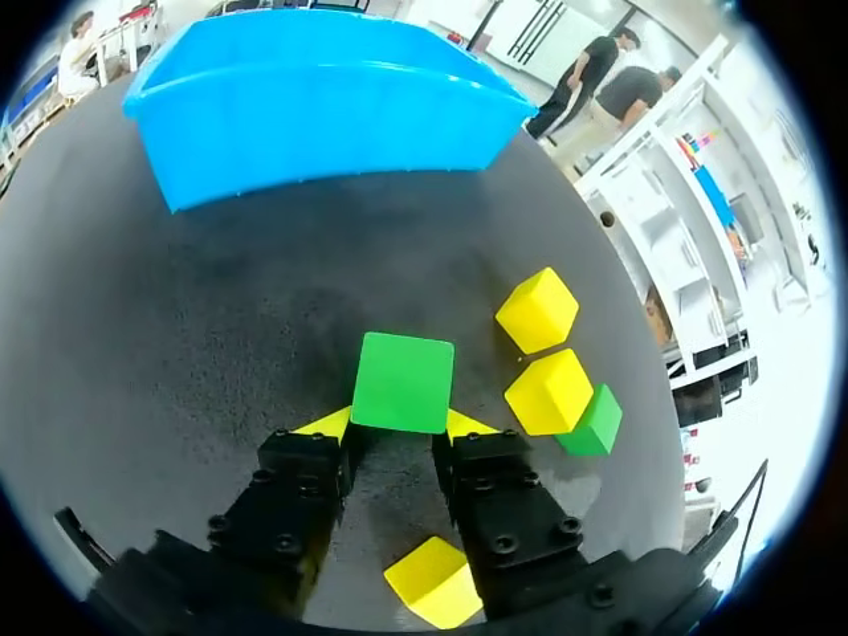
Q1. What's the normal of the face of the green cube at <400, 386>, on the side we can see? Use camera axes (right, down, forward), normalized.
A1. (0.16, -0.24, -0.96)

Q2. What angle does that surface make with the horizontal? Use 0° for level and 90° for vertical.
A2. 15°

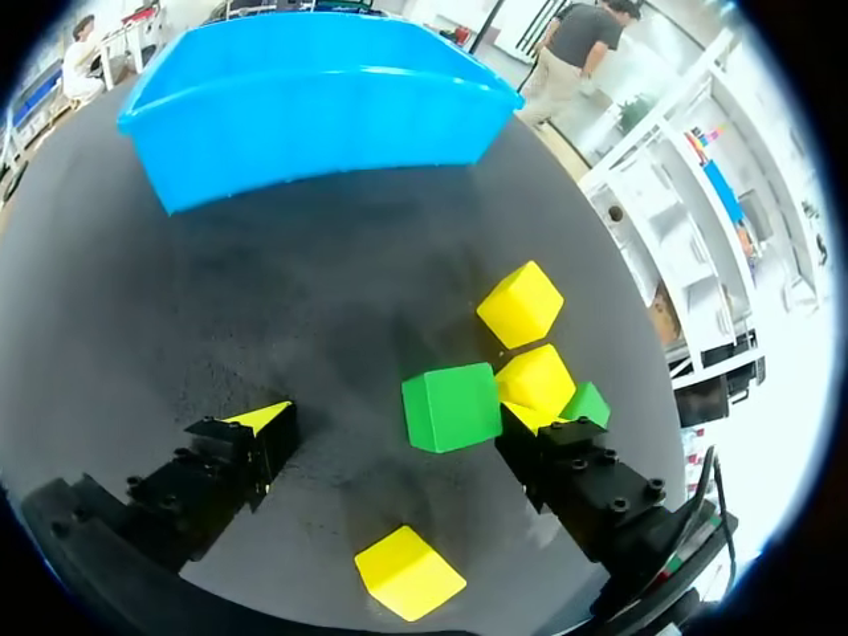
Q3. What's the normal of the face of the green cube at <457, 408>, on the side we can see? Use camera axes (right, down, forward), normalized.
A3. (0.37, -0.29, -0.88)

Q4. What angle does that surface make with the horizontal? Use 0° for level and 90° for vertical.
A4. 2°

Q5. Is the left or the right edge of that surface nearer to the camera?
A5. The left edge

